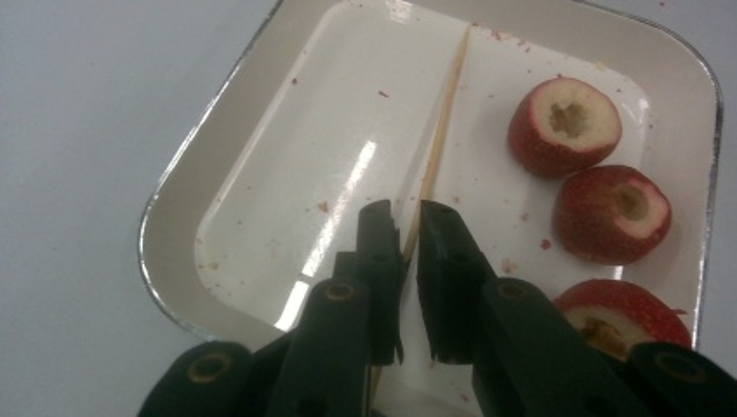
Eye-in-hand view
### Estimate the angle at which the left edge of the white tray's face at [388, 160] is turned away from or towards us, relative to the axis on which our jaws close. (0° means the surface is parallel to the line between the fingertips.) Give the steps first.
Normal (right, down, forward): (0.02, -0.33, -0.94)
Line between the fingertips: (1.00, 0.00, 0.00)
Result: Towards by 1 deg.

